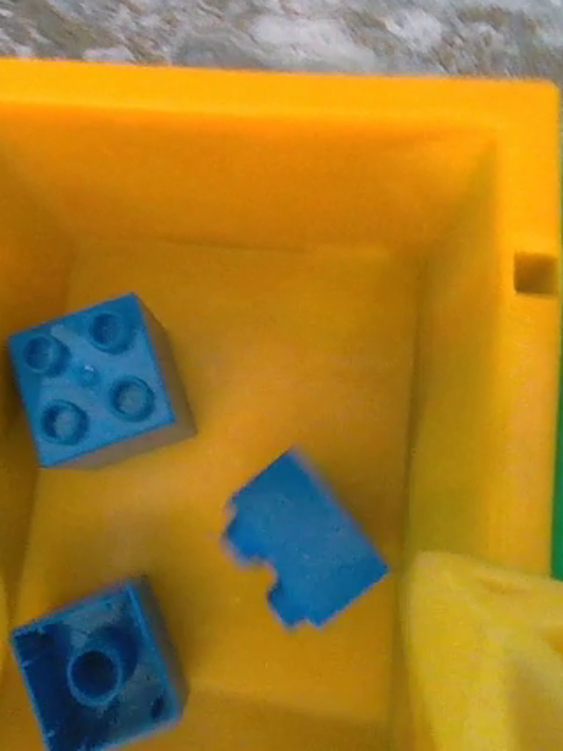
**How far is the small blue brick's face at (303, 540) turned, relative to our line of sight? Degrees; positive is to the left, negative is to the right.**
0

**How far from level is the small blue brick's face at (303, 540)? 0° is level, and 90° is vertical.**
1 deg

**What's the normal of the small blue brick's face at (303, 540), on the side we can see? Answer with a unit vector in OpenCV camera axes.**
x=-0.04, y=-0.14, z=-0.99

